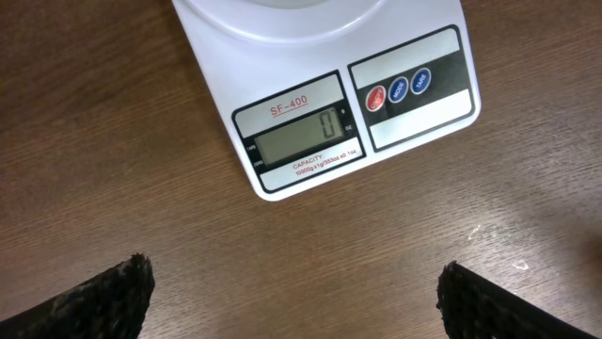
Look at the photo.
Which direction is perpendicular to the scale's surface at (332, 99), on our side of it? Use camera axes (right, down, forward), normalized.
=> x=0.07, y=0.24, z=-0.97
